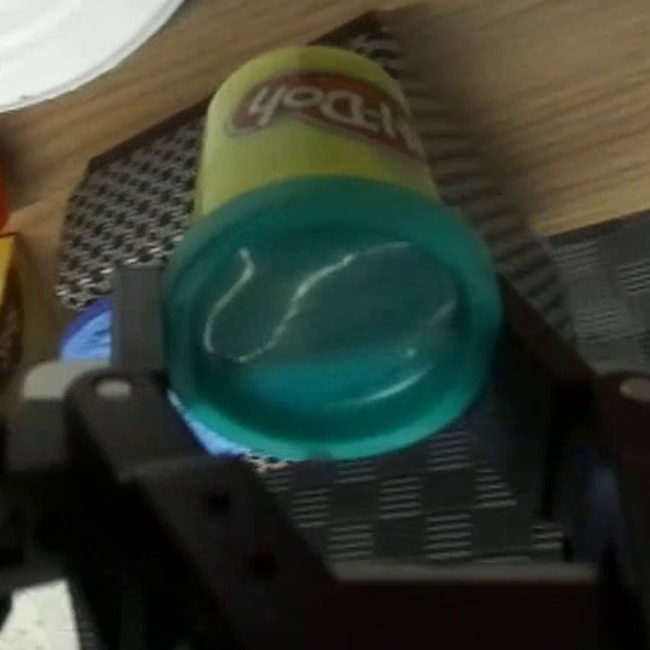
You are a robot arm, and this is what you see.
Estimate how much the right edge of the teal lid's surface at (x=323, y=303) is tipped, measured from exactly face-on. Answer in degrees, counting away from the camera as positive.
6
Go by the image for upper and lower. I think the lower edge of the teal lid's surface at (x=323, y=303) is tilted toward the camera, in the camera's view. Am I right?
No.
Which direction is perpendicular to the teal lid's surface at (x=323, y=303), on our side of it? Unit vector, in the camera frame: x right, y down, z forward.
[0.09, 0.49, -0.87]
